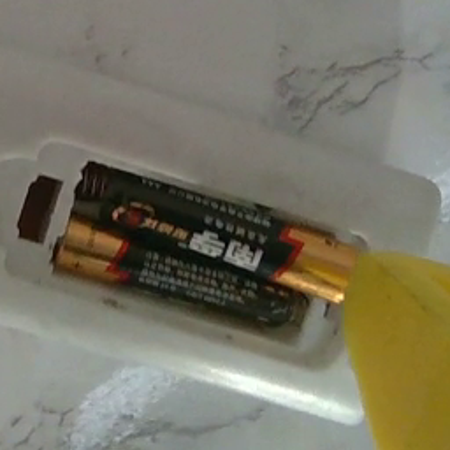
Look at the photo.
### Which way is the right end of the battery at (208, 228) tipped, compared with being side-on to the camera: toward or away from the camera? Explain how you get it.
Ends: right (353, 273); left (76, 187)
Axis, left to right (right, down, forward): [0.95, 0.27, 0.17]
Result: away

